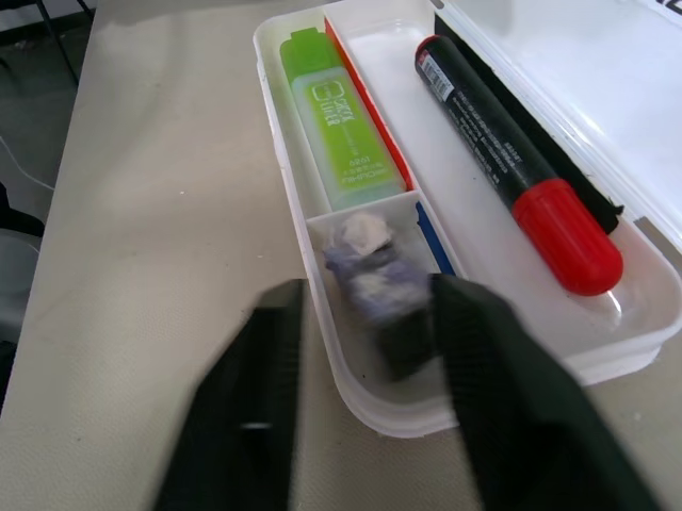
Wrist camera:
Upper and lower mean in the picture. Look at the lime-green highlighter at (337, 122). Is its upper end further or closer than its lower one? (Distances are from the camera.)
Further.
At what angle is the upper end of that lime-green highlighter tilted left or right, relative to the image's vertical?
Left by 22°.
